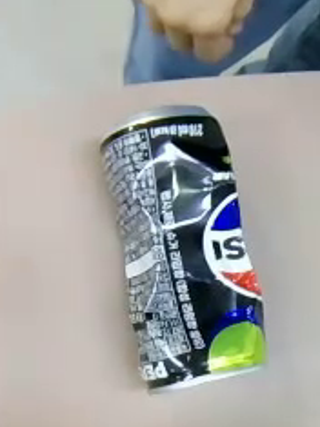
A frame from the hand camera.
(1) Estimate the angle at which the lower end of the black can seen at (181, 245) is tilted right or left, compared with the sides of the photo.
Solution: 11 degrees right
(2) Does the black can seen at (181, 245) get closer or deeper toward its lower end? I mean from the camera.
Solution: Closer
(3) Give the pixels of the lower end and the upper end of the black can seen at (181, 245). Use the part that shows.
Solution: (210, 380) and (156, 109)
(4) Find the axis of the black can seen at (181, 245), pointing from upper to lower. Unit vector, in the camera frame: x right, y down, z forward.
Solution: (0.19, 0.95, -0.25)
